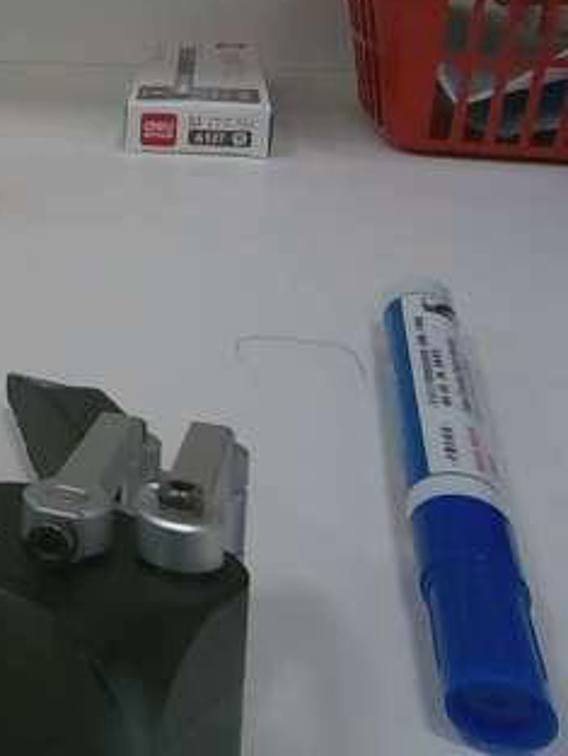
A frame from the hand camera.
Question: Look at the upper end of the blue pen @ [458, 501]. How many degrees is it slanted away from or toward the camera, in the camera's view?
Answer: away by 59°

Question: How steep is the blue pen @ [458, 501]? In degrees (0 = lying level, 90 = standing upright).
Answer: 0°

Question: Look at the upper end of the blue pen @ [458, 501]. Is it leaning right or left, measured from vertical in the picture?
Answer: left

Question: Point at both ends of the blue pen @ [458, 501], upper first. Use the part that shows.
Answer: [419, 286] and [508, 752]

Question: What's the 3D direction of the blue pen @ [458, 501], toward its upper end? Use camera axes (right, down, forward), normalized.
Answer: [0.06, -0.48, 0.88]

